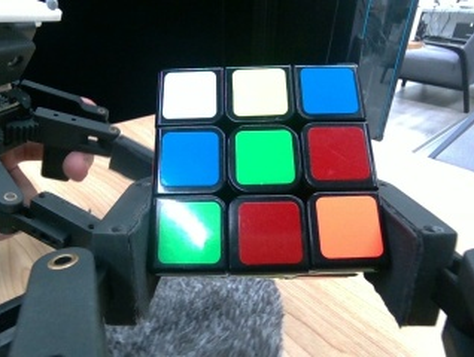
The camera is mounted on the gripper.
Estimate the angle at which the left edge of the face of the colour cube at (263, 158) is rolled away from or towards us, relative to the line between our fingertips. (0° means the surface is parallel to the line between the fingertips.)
away by 2 degrees
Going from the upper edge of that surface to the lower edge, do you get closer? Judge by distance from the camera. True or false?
true
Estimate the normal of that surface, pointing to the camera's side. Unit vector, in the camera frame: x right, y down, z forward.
(-0.01, -0.32, -0.95)
